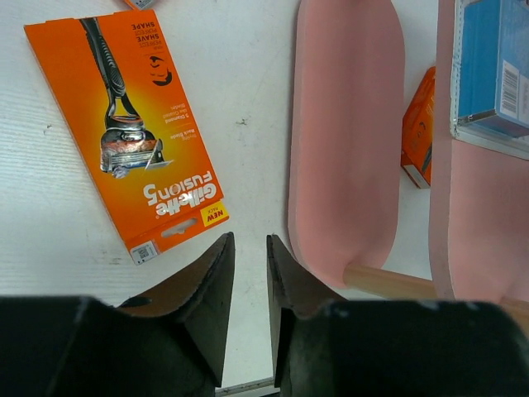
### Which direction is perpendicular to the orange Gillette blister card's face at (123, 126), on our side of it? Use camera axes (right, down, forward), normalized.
x=0.51, y=0.02, z=-0.86

